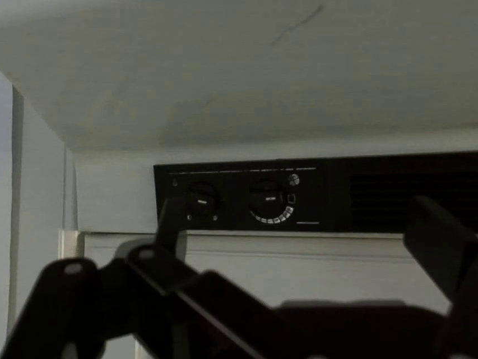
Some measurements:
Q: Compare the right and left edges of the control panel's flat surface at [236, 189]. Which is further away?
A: The left edge
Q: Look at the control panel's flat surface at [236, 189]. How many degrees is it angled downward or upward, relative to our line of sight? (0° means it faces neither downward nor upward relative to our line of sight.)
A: 7 deg downward
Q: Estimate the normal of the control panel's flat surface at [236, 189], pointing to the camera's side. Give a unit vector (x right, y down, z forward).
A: x=-0.30, y=0.10, z=-0.95
